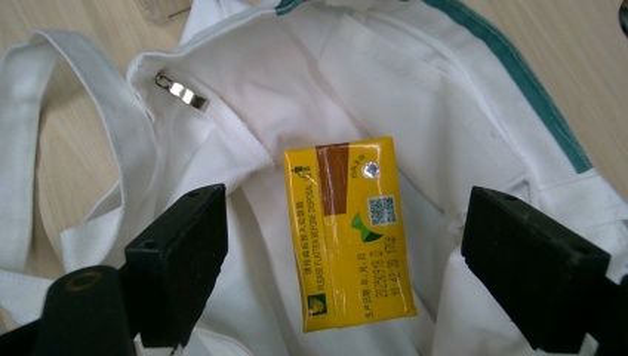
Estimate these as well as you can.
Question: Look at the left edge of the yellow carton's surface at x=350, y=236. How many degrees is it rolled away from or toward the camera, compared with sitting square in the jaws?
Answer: 1 deg toward the camera

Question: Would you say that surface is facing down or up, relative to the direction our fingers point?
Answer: up

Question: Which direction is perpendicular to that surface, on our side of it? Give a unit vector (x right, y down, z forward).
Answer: (0.02, -0.10, -1.00)

